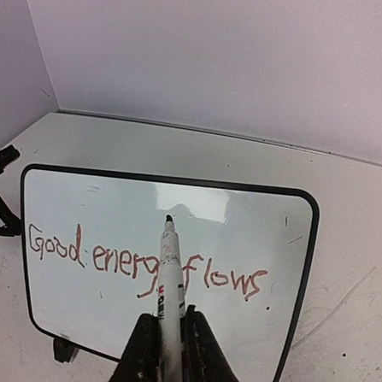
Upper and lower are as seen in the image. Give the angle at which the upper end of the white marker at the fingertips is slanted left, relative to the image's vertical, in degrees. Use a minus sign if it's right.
0
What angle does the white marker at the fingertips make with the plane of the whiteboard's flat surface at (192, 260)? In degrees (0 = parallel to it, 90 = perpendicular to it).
69 deg.
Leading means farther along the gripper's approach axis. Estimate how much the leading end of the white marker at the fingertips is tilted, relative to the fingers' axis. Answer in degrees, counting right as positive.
0
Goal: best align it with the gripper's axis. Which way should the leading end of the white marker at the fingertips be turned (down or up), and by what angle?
Turn it 5 deg up.
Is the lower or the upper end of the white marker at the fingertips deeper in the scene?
Upper.
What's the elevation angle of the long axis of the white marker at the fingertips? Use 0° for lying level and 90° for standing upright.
18 deg.
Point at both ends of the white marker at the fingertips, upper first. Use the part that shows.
(171, 215) and (171, 381)
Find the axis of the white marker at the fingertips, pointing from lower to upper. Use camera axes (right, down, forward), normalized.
x=-0.06, y=-0.41, z=0.91
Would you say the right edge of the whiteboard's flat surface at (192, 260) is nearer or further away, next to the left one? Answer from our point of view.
Nearer.
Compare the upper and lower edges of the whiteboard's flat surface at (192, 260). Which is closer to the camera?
Upper.
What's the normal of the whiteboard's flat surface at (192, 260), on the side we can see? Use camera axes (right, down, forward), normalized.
x=-0.21, y=0.18, z=-0.96
